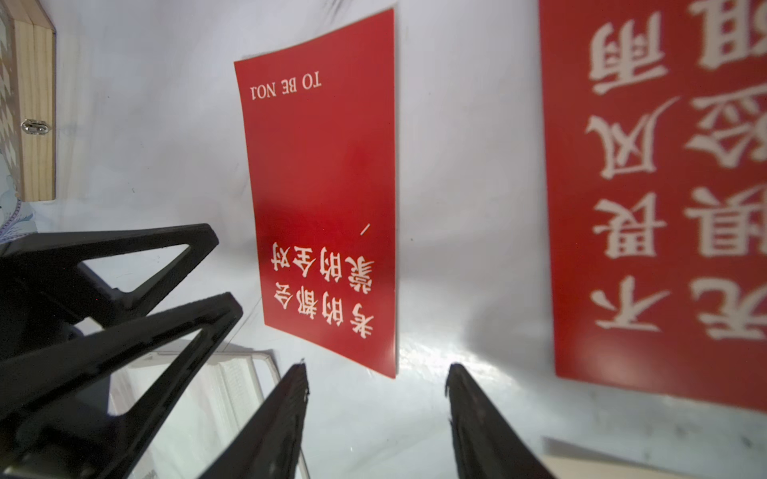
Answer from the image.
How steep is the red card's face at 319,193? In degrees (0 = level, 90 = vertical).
0°

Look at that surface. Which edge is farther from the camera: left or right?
The left edge

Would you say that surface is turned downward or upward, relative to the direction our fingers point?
Upward

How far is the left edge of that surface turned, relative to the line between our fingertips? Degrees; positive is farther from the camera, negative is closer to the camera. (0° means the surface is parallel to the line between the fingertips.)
30

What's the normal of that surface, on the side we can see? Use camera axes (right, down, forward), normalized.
(-0.48, 0.19, -0.85)

